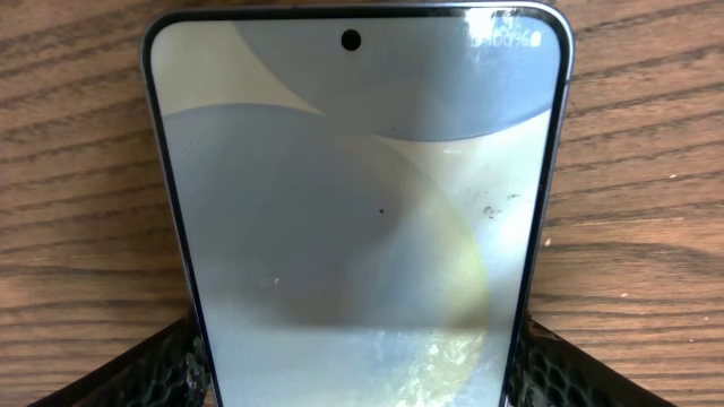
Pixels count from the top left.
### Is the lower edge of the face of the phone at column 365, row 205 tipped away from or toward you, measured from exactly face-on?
away

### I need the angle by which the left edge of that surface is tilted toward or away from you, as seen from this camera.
away by 1 degree

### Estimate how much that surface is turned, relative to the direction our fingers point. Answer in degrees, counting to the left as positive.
1

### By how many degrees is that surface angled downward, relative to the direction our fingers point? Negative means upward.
-5

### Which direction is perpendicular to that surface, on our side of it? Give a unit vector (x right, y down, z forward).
x=-0.02, y=0.36, z=-0.93

